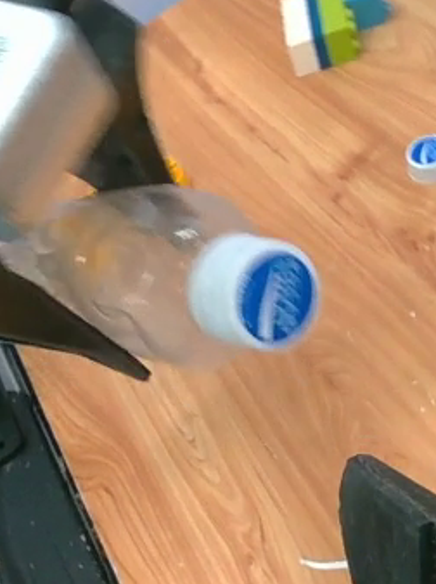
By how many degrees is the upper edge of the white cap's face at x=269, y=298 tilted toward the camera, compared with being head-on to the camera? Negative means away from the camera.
9
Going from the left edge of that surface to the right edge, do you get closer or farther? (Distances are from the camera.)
farther
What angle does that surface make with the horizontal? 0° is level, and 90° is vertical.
65°
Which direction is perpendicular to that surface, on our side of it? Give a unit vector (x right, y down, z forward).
(0.48, 0.12, -0.87)
